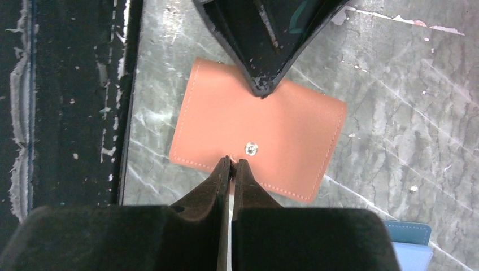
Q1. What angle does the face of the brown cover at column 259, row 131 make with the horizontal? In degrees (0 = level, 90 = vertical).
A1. 3°

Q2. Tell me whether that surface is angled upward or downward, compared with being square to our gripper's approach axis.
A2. Up

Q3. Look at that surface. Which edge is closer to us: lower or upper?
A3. Upper

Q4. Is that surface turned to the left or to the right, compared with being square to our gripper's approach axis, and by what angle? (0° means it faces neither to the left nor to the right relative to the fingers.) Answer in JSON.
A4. {"direction": "left", "degrees": 2}

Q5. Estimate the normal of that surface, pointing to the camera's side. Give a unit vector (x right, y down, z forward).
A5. [-0.05, 0.18, -0.98]

